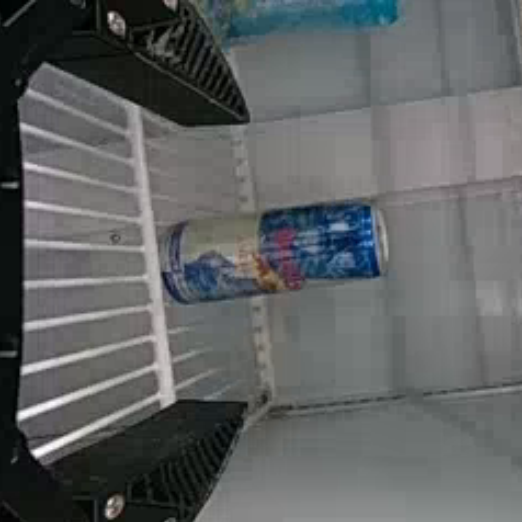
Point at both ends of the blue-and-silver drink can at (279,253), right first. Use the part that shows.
(385,240) and (161,267)
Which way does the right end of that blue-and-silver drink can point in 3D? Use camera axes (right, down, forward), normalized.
[0.92, -0.12, -0.37]
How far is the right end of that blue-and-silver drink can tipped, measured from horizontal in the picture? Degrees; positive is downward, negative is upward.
-7
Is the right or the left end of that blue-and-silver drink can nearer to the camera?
right
